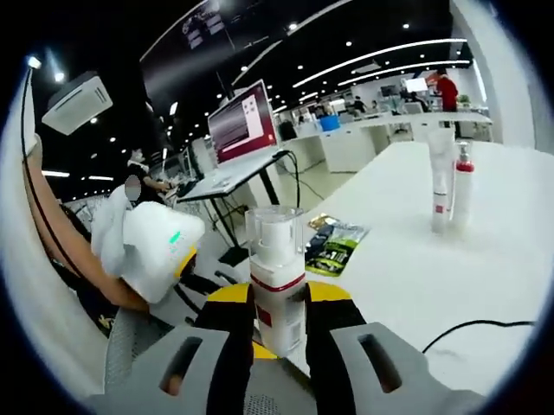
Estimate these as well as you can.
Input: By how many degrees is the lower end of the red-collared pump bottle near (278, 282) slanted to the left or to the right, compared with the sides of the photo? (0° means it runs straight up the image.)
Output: to the right by 3°
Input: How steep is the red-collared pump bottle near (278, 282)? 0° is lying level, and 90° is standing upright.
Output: 69°
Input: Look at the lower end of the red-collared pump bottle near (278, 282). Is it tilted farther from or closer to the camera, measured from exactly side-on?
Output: farther from the camera
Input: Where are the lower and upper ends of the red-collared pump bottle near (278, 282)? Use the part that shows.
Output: (283, 356) and (274, 206)
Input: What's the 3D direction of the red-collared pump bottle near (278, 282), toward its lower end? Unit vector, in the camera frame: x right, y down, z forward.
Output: x=0.05, y=0.98, z=0.17
